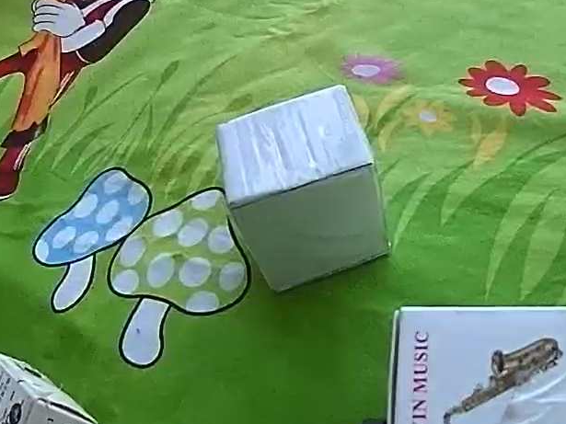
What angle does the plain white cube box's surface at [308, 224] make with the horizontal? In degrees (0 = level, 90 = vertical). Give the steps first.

Normal (right, down, forward): [0.16, 0.74, -0.65]
Up: [-0.26, -0.60, -0.76]
Result: 89 degrees

